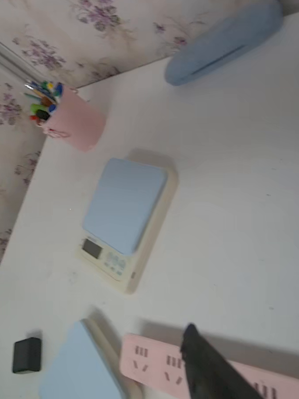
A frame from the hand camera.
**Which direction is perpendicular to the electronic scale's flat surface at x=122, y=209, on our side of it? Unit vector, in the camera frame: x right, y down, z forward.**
[-0.59, -0.32, -0.74]

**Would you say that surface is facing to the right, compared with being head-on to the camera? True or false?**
False

